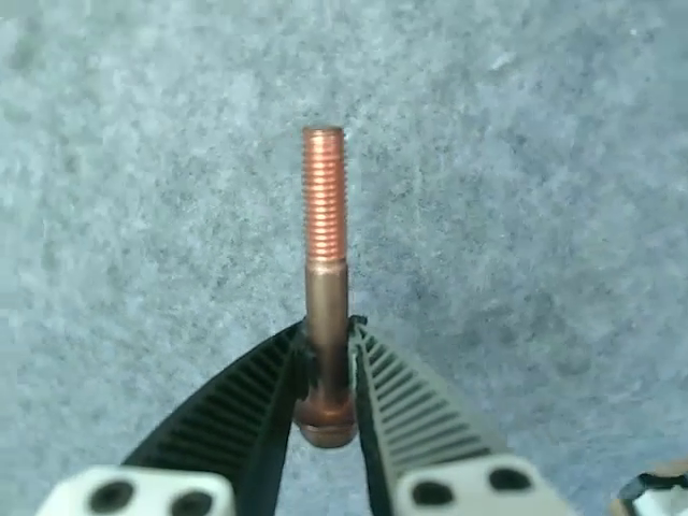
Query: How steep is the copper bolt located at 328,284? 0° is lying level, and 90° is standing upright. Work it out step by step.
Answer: Ends: upper 324,127; lower 332,447
Axis, lower to upper (right, down, forward): [-0.01, -0.93, -0.36]
Up: [0.05, 0.48, -0.88]
Result: 7 degrees
